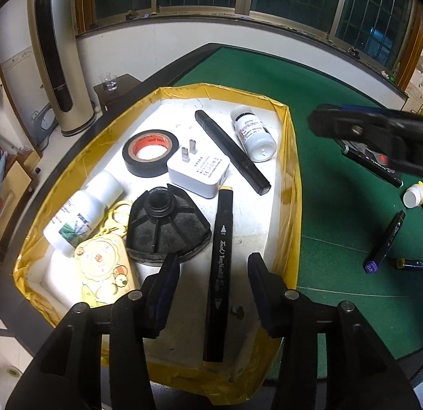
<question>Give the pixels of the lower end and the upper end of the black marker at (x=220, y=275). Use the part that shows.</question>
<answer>(x=211, y=362) and (x=227, y=186)</answer>
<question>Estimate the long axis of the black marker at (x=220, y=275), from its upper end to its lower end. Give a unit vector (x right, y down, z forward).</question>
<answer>x=-0.10, y=0.83, z=-0.55</answer>
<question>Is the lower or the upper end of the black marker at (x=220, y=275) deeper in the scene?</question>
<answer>Upper.</answer>
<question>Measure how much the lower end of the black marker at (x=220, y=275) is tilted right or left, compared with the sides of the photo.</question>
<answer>Left by 5 degrees.</answer>
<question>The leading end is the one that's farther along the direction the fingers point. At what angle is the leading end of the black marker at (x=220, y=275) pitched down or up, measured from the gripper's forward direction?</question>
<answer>Up by 42 degrees.</answer>
